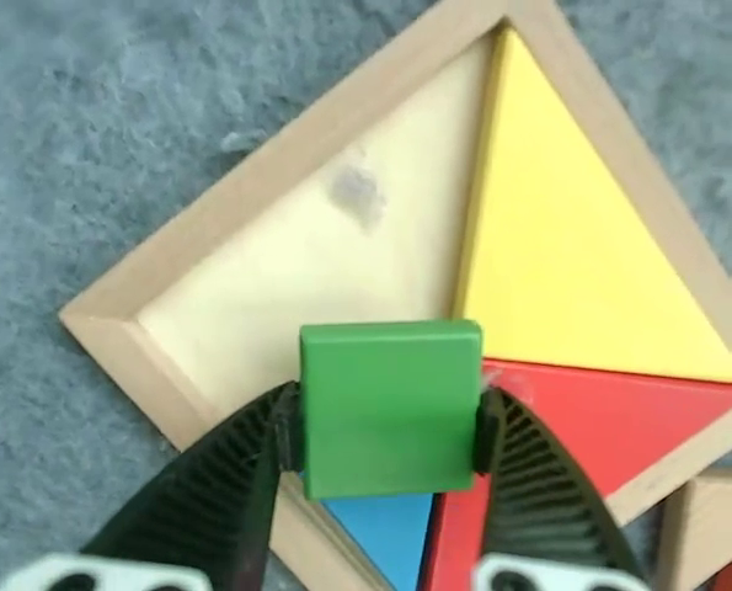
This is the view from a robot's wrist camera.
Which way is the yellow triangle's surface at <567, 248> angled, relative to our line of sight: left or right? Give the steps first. Normal (right, down, forward): [0.08, 0.16, -0.98]
Result: Right
